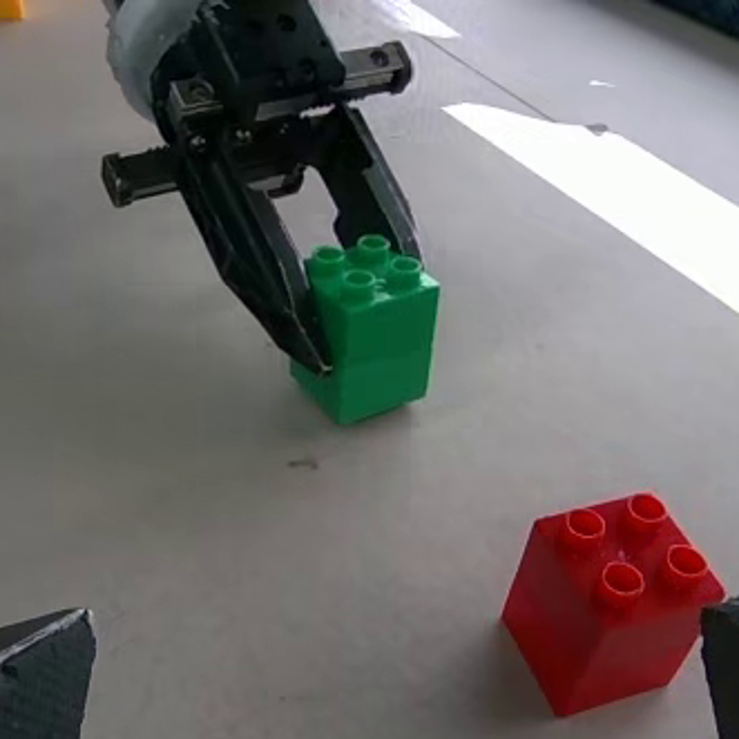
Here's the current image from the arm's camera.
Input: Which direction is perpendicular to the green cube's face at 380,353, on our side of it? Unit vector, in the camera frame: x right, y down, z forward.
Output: (0.47, 0.50, -0.73)
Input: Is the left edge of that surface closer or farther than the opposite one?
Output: closer
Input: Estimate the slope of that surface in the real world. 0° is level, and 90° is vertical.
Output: 84°
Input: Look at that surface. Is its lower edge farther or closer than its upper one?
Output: farther
